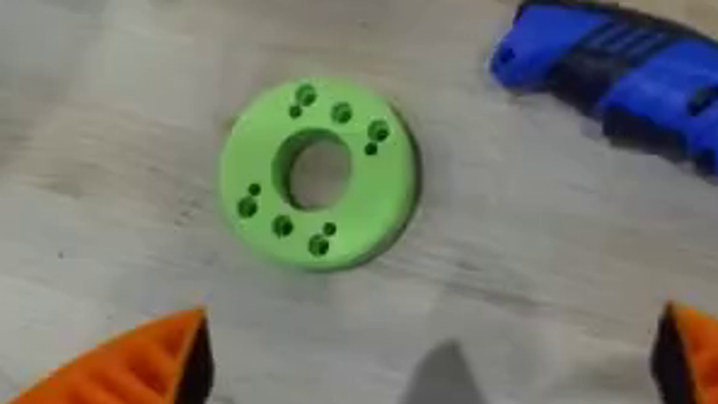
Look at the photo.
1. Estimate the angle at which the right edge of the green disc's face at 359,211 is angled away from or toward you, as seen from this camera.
14° toward
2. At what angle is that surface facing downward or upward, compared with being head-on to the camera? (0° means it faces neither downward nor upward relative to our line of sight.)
10° up
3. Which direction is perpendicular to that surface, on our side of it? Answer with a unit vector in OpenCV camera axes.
x=-0.24, y=-0.18, z=-0.95
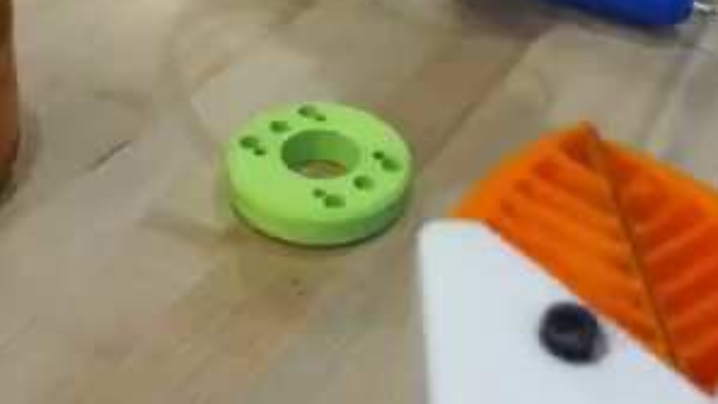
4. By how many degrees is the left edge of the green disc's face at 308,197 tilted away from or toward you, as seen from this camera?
2° toward
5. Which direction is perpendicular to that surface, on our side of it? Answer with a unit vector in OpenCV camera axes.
x=0.06, y=-0.73, z=-0.68
